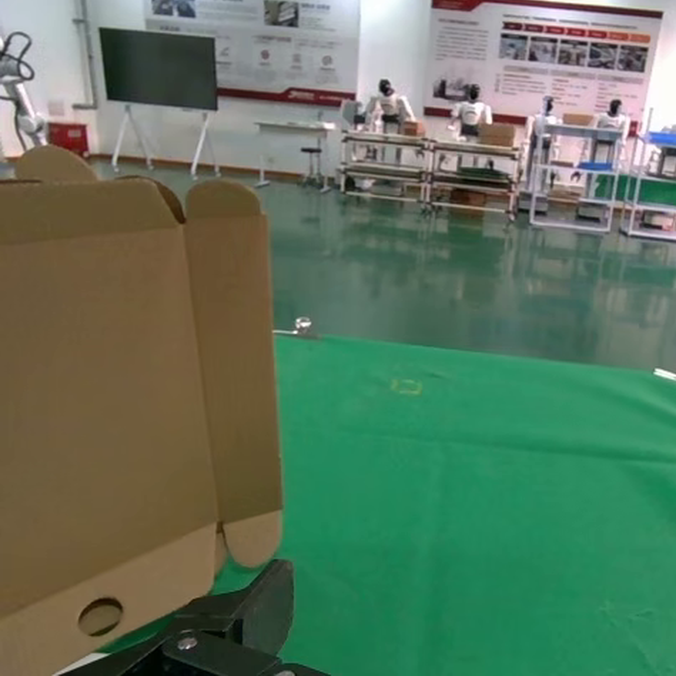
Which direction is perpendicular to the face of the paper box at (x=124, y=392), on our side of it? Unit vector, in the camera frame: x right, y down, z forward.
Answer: x=0.49, y=0.35, z=-0.80
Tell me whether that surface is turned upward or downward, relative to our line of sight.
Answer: Down
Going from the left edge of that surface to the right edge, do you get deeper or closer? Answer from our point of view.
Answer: Deeper
